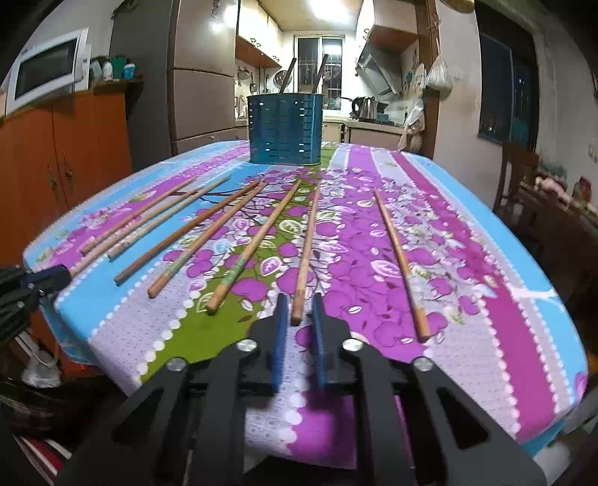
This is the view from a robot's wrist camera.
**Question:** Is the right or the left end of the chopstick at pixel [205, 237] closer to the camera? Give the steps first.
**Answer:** Ends: right [266, 182]; left [148, 296]
Axis, left to right (right, down, forward): [0.25, -0.53, 0.81]
Result: the left end

